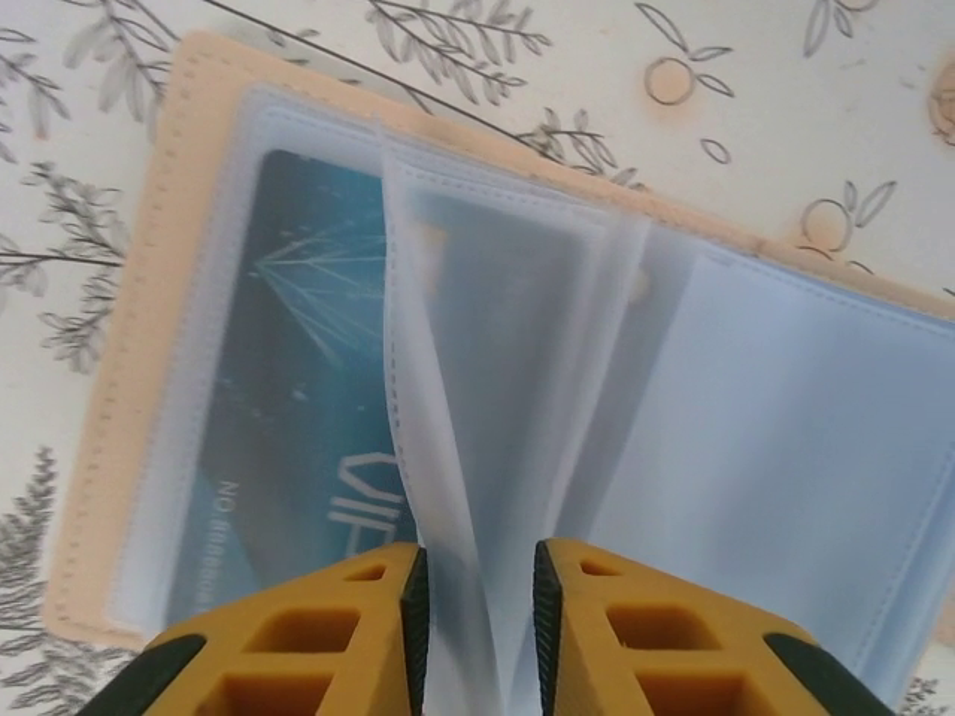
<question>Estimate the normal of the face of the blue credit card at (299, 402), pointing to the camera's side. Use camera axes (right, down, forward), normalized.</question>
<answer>x=-0.02, y=0.15, z=-0.99</answer>
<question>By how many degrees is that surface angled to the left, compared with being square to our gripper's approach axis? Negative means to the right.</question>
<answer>1</answer>
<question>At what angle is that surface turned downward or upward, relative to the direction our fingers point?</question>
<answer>up by 18 degrees</answer>
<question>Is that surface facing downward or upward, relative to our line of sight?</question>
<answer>down</answer>
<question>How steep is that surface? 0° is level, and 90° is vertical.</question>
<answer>5 degrees</answer>
